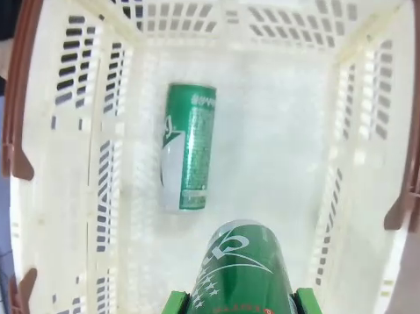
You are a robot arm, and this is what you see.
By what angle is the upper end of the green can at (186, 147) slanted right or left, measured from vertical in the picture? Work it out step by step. Ends: upper (189, 84); lower (183, 210)
Result: right by 2 deg
